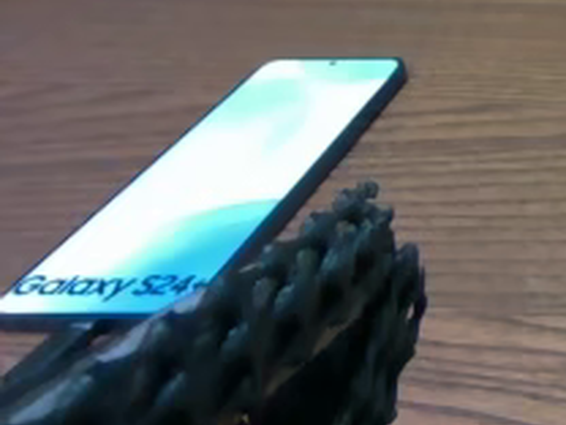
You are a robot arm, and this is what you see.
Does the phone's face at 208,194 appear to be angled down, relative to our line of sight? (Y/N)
N
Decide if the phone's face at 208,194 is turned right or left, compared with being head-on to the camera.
Left.
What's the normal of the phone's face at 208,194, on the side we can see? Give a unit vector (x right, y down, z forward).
[-0.35, -0.75, -0.57]
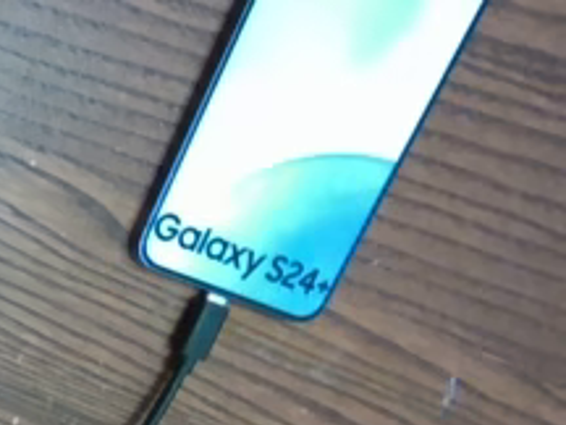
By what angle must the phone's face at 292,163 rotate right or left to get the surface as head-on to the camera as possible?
Turn it 37° left.
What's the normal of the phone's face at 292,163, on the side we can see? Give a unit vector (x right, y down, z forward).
[0.59, 0.09, -0.80]
